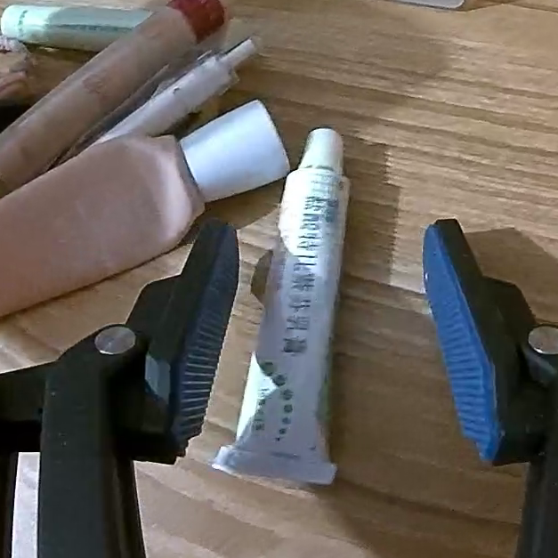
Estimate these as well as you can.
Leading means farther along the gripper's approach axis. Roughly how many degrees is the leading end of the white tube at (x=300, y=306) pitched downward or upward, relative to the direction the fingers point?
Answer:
up by 40 deg
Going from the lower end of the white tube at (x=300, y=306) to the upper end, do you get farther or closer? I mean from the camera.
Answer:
farther
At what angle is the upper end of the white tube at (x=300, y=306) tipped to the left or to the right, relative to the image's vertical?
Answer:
right by 8 deg
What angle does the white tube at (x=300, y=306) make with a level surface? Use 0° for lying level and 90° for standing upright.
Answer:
2 deg
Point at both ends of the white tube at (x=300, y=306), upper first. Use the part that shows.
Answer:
(x=325, y=128) and (x=275, y=481)
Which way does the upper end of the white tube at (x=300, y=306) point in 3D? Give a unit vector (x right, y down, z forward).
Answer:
[0.15, -0.95, 0.28]
